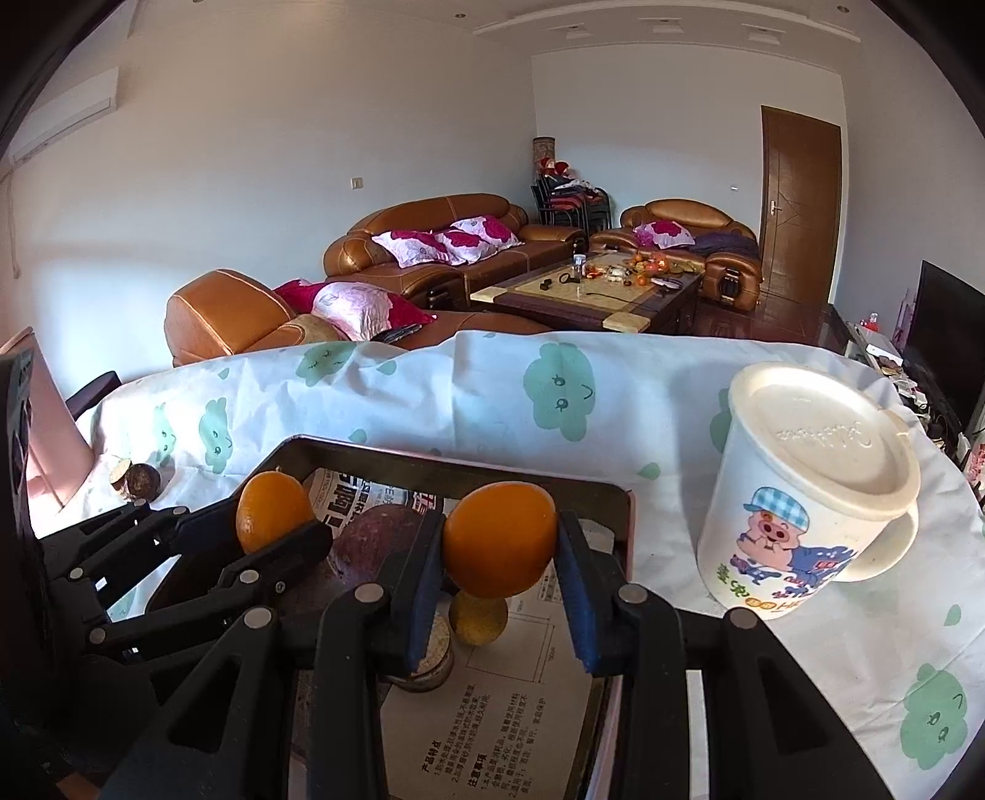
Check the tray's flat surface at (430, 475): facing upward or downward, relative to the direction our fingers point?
Down.
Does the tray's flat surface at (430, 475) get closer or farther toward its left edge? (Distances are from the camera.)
Farther.
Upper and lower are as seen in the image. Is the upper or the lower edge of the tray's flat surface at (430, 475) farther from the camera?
Lower.
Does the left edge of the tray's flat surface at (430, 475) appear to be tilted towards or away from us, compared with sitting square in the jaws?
Away.
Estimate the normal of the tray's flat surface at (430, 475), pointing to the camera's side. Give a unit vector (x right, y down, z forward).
x=-0.26, y=0.61, z=-0.75
